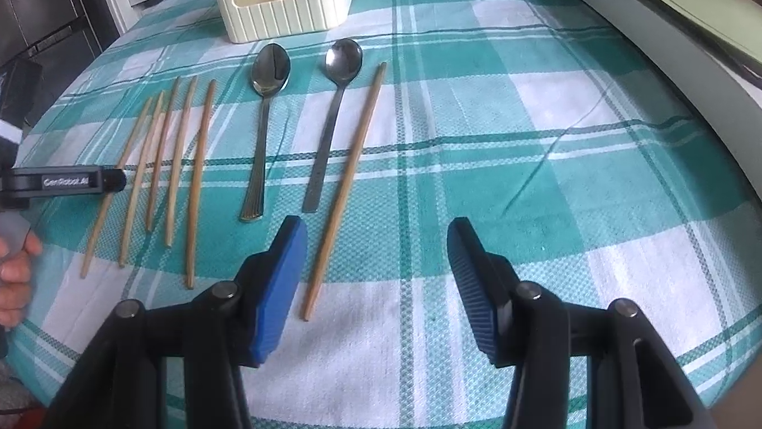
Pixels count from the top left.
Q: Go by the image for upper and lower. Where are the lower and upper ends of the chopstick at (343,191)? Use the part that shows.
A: (305,320) and (383,61)
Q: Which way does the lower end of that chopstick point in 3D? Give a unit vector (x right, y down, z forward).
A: (-0.16, 0.81, -0.56)
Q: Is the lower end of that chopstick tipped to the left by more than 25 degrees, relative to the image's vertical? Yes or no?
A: No
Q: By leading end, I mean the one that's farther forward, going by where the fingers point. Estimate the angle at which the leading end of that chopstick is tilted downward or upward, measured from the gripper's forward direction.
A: 27 degrees upward
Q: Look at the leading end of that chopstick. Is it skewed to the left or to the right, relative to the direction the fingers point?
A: To the right
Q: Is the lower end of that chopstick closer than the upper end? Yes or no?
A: Yes
